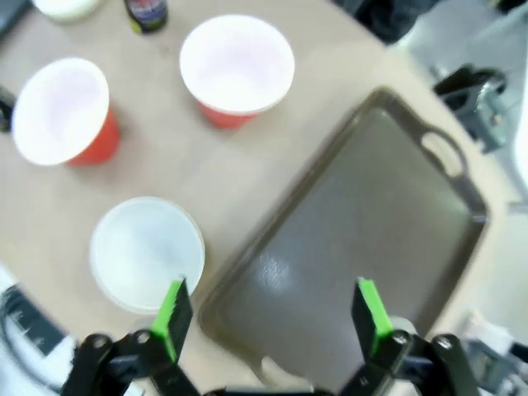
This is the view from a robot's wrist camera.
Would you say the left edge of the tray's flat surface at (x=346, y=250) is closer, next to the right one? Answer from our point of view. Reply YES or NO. YES
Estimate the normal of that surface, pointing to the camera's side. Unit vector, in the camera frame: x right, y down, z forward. (0.18, -0.06, -0.98)
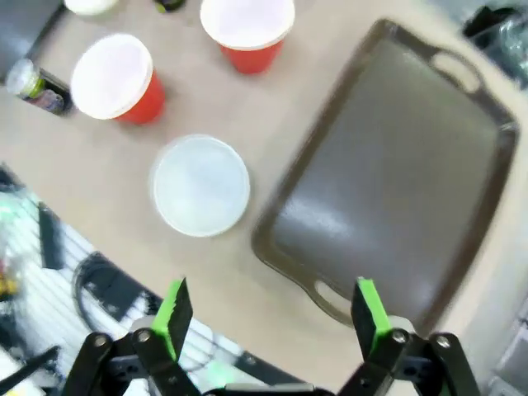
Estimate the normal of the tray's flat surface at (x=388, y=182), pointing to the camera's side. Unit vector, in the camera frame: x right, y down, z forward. (-0.04, -0.03, -1.00)
